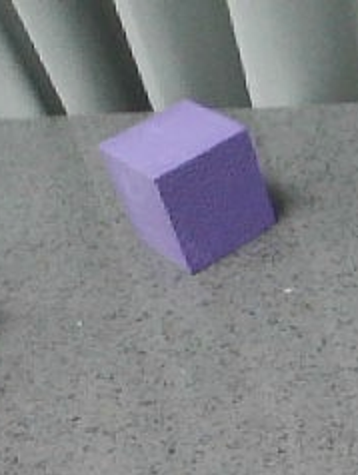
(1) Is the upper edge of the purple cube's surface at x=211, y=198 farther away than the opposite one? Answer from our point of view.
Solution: no
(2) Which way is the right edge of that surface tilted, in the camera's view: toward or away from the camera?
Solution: away
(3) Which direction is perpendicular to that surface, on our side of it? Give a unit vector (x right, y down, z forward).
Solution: (0.51, 0.30, -0.81)
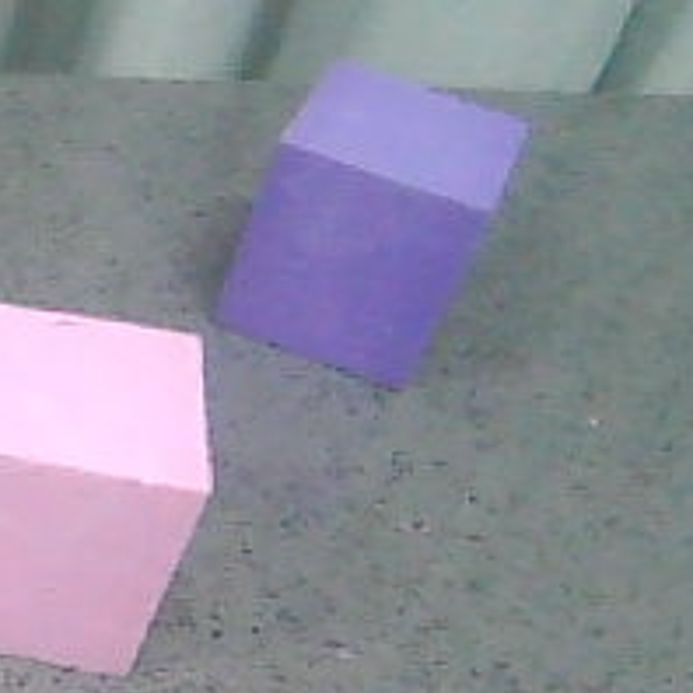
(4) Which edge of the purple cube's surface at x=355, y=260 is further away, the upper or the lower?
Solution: lower
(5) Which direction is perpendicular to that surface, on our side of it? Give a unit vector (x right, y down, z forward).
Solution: (-0.21, 0.47, -0.86)
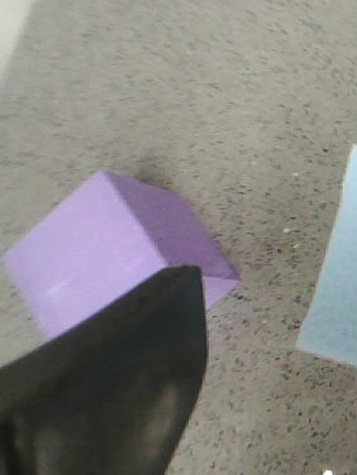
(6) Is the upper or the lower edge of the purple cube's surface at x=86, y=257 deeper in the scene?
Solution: upper
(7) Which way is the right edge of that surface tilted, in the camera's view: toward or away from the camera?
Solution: toward
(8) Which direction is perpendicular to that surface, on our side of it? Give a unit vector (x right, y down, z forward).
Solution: (-0.53, -0.13, -0.84)
